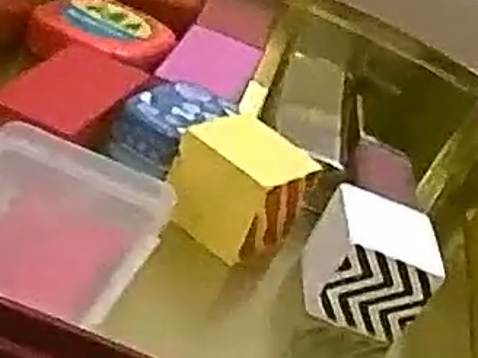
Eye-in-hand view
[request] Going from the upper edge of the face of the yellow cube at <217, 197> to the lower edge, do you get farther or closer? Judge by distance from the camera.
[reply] farther
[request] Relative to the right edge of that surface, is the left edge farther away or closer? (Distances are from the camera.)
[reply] farther away
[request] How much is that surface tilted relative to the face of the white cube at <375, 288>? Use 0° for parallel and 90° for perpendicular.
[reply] 33°
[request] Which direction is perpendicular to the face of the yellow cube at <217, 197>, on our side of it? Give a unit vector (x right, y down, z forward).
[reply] (-0.57, 0.35, -0.74)
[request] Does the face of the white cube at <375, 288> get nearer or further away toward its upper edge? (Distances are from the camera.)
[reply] nearer
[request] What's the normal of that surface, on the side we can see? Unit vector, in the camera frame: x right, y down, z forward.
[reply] (-0.06, 0.58, -0.81)
